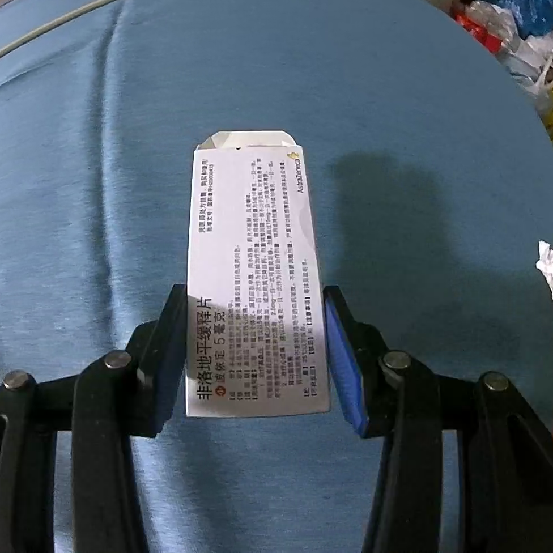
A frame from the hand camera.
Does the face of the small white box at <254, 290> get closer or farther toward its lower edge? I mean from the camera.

closer

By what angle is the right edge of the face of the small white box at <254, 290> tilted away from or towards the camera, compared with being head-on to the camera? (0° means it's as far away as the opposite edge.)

0 degrees

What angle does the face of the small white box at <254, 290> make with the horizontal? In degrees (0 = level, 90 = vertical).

5 degrees

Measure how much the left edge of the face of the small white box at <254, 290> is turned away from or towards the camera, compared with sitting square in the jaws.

away by 1 degree

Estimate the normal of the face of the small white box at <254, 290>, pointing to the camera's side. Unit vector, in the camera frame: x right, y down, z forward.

[0.06, -0.30, -0.95]

